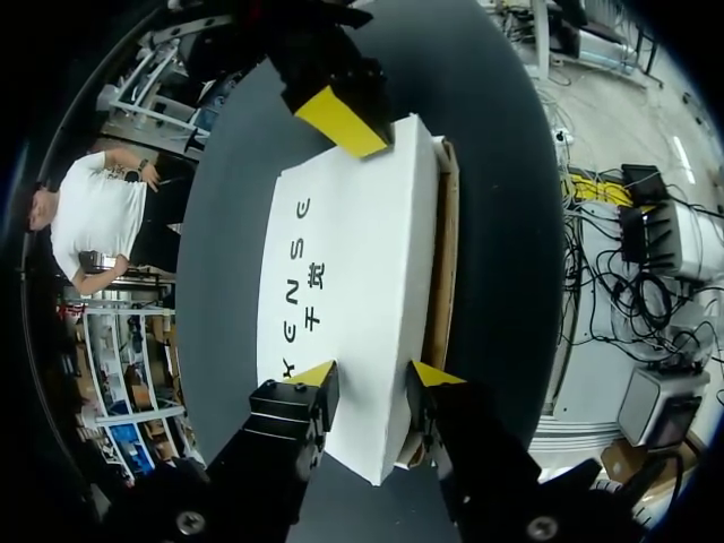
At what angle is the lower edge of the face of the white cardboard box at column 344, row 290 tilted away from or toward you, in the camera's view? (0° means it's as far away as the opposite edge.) 2° toward me
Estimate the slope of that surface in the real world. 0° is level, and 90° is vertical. 7°
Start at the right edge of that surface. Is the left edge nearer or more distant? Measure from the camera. More distant
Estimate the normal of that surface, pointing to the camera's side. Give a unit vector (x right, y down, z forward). x=-0.63, y=-0.09, z=-0.77
